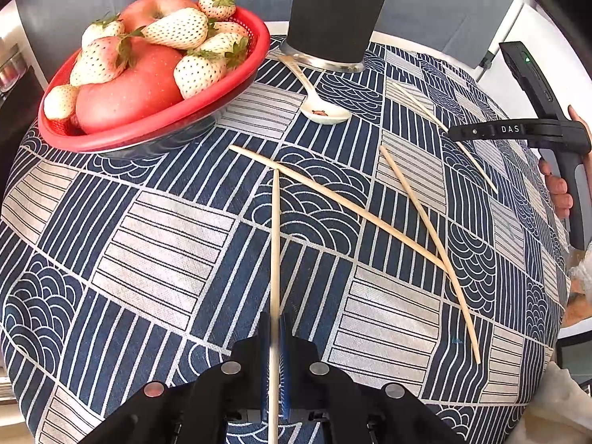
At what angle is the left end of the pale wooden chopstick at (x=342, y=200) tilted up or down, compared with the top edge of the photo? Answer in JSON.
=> {"direction": "up", "degrees": 30}
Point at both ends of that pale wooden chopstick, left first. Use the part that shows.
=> (x=229, y=145) and (x=446, y=269)
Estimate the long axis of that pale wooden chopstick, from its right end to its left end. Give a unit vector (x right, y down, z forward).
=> x=-0.88, y=-0.48, z=0.06
